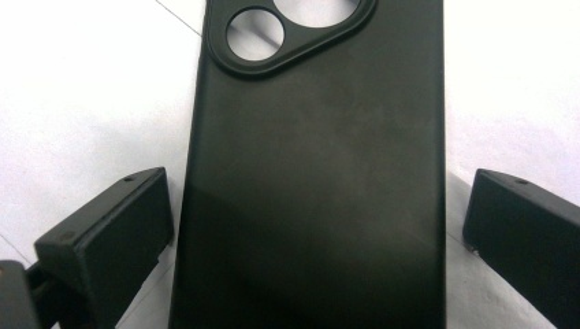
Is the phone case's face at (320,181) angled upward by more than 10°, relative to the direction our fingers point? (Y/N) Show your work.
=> Normal (right, down, forward): [-0.01, -0.09, -1.00]
Fingers: [-0.01, -0.31, 0.95]
Result: Y
